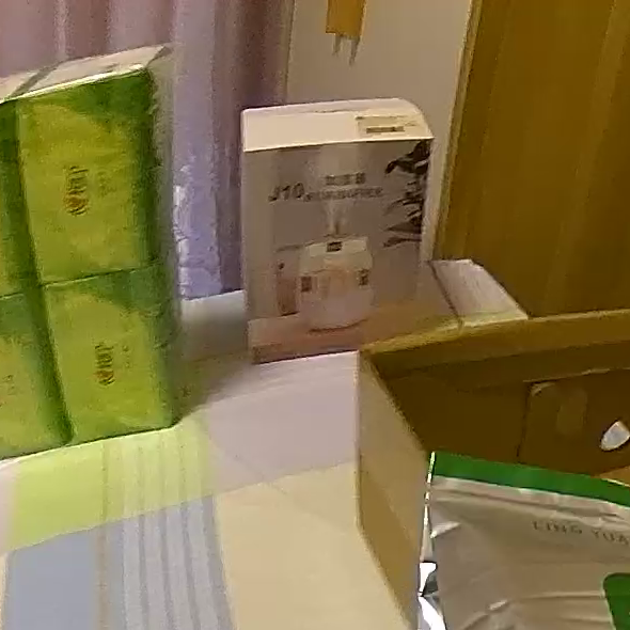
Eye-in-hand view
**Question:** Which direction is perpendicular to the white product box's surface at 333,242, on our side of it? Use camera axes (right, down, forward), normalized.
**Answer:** (0.12, 0.45, -0.89)

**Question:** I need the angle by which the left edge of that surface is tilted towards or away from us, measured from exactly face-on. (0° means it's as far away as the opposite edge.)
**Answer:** 8° towards

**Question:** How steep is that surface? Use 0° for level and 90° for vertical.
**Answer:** 89°

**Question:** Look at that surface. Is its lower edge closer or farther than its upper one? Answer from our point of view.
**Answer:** farther

